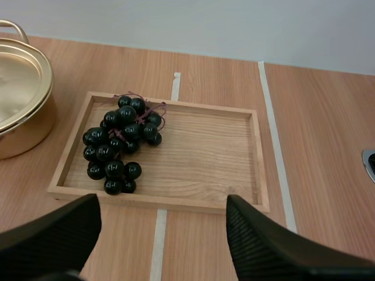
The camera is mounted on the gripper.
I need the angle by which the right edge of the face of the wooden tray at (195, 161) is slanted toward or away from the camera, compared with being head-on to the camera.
8 degrees away
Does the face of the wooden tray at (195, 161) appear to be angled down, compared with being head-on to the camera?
no
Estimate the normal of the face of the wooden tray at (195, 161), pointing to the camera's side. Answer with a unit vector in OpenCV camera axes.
(0.09, -0.53, -0.84)
